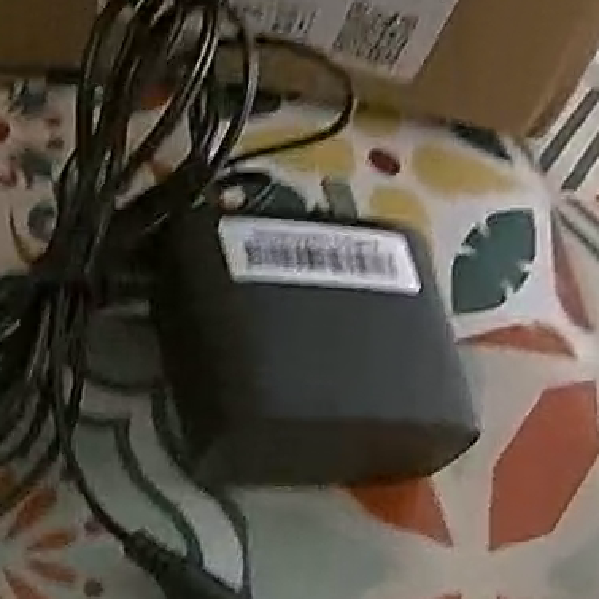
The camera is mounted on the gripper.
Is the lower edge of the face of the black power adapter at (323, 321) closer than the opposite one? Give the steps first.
Normal (right, down, forward): x=0.39, y=-0.47, z=-0.79
Result: yes

